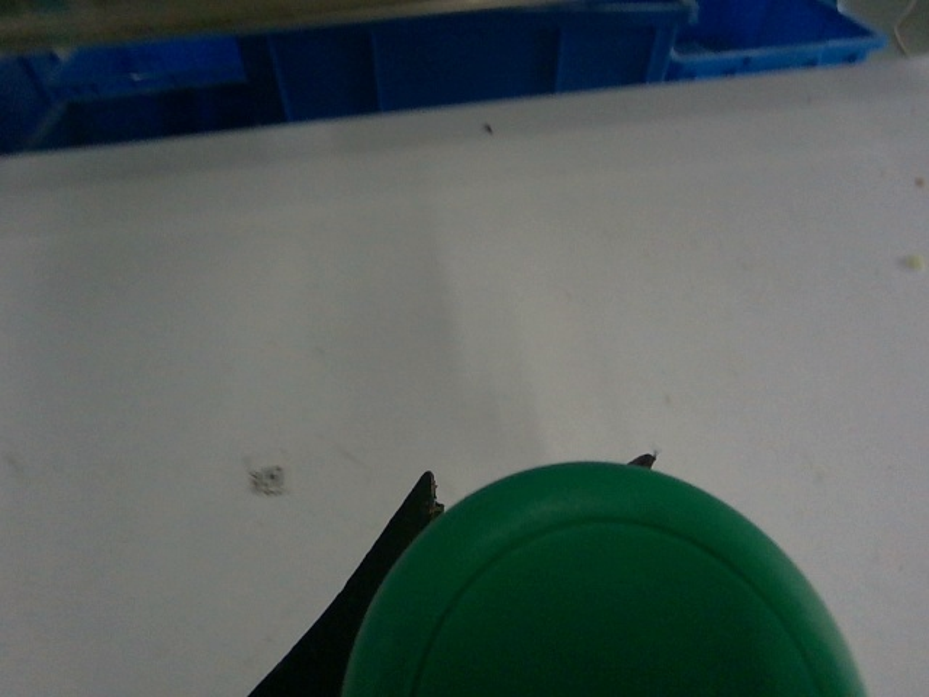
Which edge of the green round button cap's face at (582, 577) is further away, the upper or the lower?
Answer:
The upper edge.
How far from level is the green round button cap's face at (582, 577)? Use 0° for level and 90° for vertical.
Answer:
4 deg.
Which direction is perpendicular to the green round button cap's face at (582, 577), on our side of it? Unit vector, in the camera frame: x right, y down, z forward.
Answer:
x=-0.08, y=-0.60, z=-0.80
